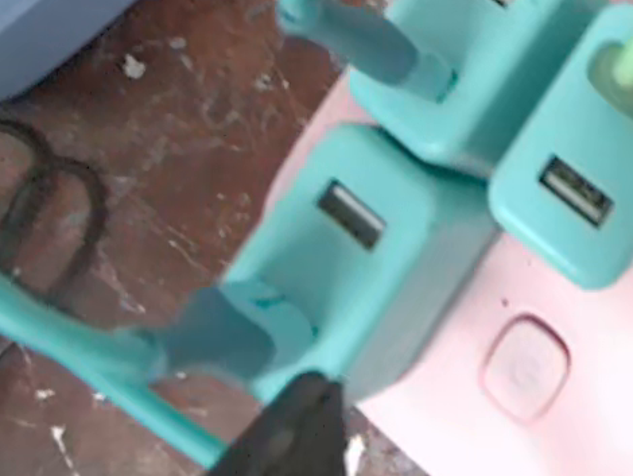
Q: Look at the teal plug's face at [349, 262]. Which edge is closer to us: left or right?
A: right
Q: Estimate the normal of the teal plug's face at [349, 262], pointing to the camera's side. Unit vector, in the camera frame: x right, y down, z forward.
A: (-0.37, -0.01, -0.93)
